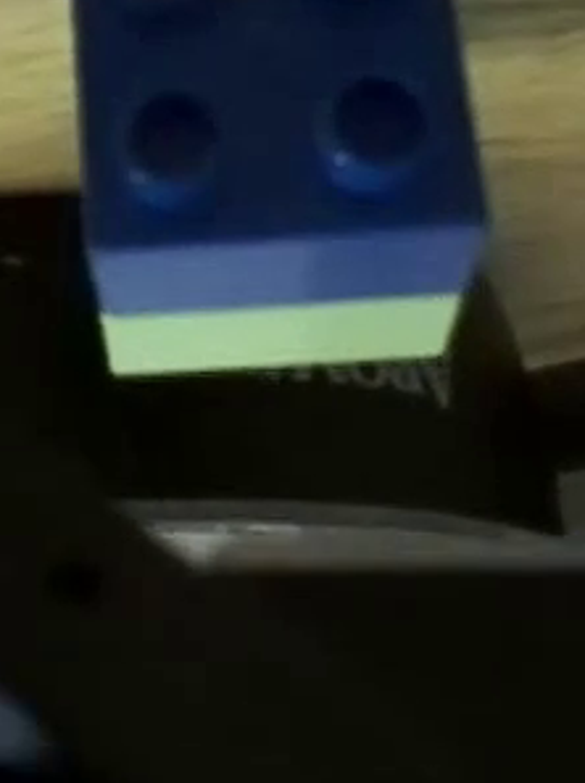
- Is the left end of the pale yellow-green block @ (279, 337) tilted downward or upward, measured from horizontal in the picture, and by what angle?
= downward by 4°
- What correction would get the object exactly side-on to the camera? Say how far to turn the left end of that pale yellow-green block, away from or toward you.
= turn it away from me by 5°
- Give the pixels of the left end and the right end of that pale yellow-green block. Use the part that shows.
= (103, 348) and (460, 325)
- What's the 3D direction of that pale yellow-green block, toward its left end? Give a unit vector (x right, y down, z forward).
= x=-0.99, y=0.09, z=-0.08
